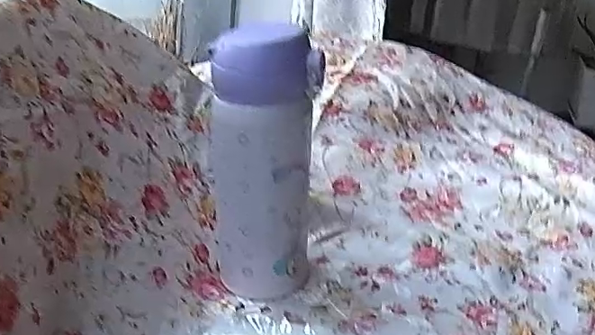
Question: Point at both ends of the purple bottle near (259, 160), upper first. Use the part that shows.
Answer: (263, 23) and (259, 299)

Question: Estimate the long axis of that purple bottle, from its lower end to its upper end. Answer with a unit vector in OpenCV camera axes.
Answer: [0.03, -0.89, -0.45]

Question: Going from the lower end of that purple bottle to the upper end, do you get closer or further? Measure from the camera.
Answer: Closer

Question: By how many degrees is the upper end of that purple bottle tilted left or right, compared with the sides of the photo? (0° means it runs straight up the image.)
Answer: Right by 1 degree

